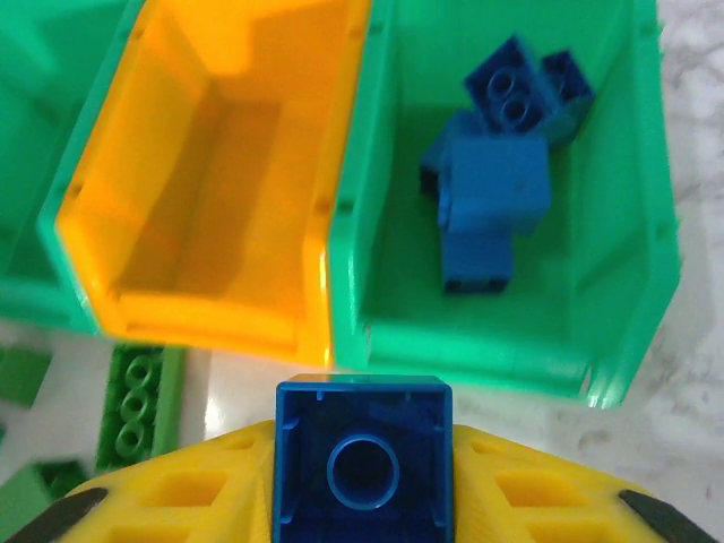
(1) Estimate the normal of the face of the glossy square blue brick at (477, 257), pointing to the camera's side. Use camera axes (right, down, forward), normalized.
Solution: [-0.13, -0.22, -0.97]
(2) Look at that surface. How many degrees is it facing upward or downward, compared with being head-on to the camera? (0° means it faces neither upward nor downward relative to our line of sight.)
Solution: Up by 15 deg
